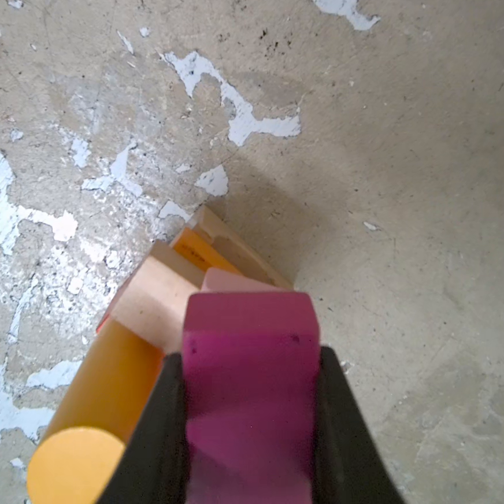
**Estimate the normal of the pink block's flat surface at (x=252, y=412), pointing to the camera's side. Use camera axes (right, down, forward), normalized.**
x=0.05, y=0.37, z=-0.93

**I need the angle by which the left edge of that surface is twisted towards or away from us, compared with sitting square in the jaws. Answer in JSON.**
{"direction": "none", "degrees": 0}

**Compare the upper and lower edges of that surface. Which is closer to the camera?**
upper

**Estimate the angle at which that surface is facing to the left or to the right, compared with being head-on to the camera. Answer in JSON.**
{"direction": "right", "degrees": 3}

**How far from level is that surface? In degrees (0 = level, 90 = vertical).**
2 degrees

